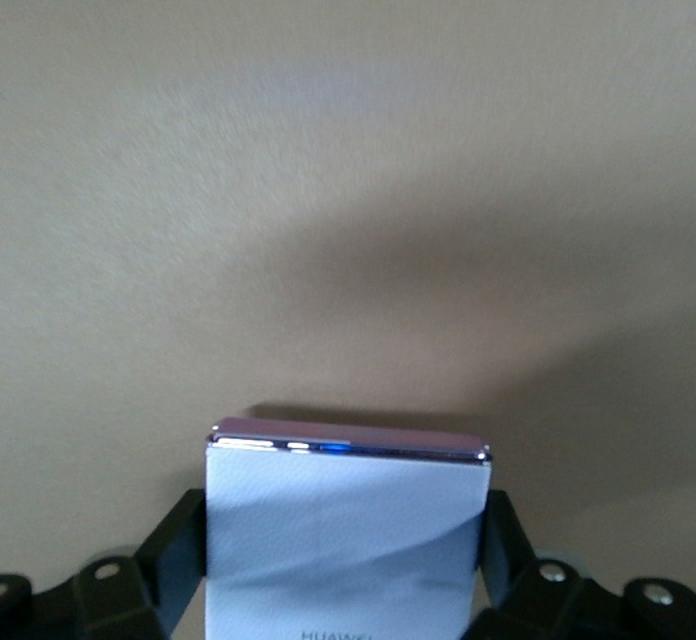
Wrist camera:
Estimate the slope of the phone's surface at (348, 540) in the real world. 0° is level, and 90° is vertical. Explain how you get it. Normal (right, down, forward): (-0.07, 0.18, -0.98)
Up: (-0.06, 0.17, -0.98)
Result: 1°
